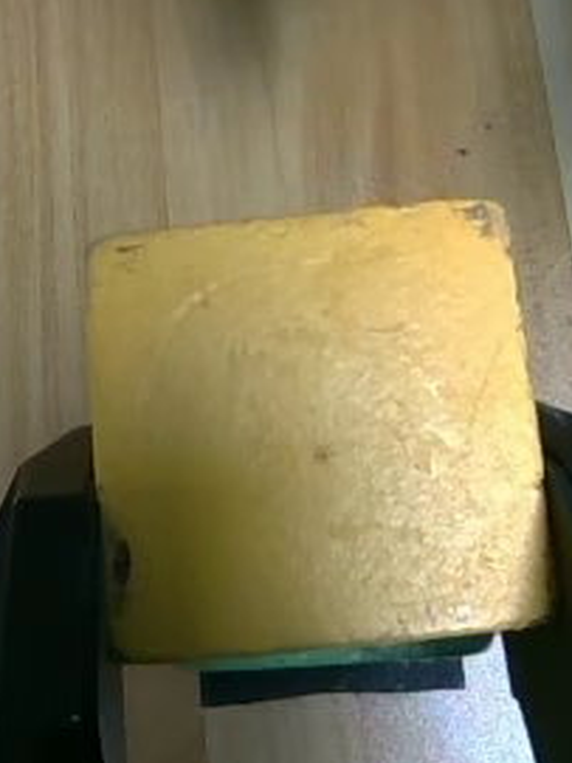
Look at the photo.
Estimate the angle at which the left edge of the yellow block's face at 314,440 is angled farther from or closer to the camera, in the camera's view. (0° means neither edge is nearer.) 2 deg closer
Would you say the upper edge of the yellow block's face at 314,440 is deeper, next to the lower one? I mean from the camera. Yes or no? yes
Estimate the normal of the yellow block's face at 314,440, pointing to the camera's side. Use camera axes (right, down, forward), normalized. (0.01, -0.24, -0.97)
